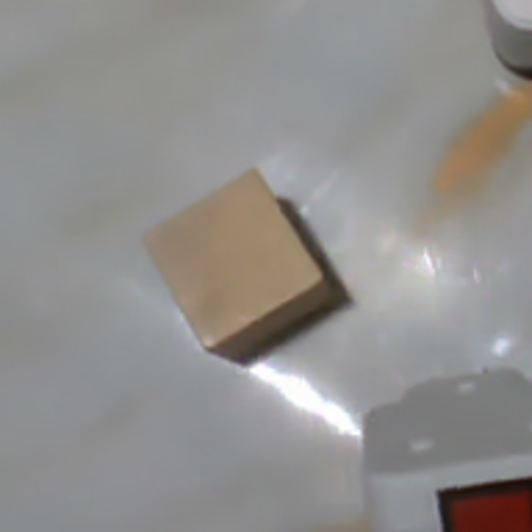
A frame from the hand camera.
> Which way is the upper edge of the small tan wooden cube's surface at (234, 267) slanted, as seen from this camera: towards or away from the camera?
away
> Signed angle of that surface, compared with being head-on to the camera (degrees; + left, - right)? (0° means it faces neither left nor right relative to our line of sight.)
11
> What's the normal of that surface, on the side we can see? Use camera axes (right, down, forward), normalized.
x=-0.17, y=-0.17, z=-0.97
